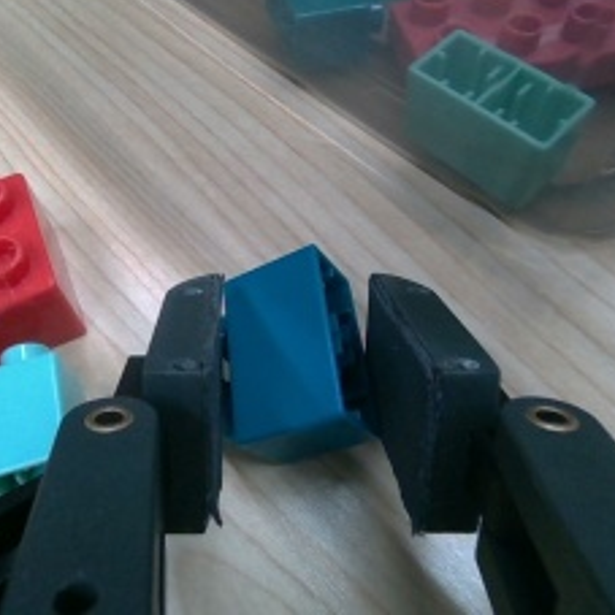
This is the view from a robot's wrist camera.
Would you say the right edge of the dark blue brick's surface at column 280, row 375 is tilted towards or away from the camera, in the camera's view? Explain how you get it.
Normal (right, down, forward): [-0.38, -0.47, -0.79]
Result: Towards
